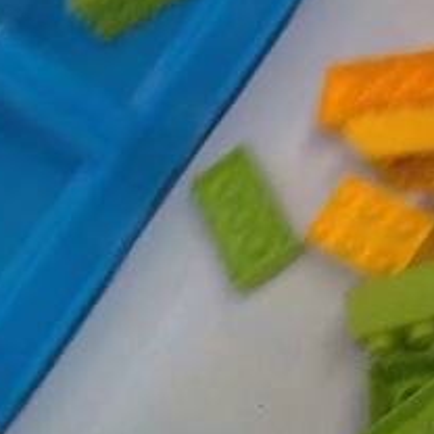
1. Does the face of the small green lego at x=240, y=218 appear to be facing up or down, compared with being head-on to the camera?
Up
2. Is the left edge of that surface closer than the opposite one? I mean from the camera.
No
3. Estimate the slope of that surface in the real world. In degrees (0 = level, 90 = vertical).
4°
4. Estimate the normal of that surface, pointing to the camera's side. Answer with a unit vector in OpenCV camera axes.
x=-0.47, y=-0.46, z=-0.75
